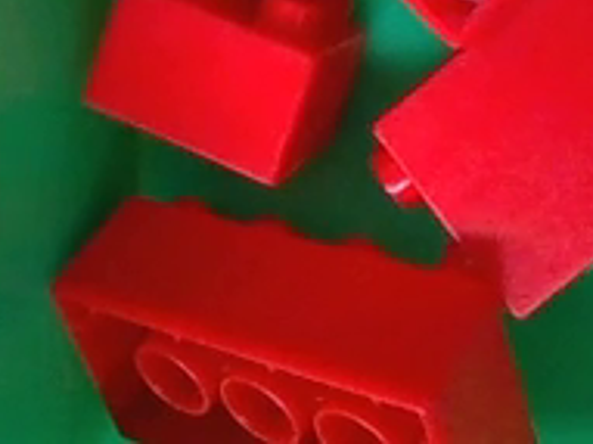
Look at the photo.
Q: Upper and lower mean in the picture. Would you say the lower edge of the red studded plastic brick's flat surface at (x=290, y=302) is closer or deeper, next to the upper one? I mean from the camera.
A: closer
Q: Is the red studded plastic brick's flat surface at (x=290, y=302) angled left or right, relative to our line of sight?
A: left
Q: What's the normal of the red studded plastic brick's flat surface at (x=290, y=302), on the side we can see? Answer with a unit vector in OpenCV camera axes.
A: (-0.25, -0.70, -0.67)
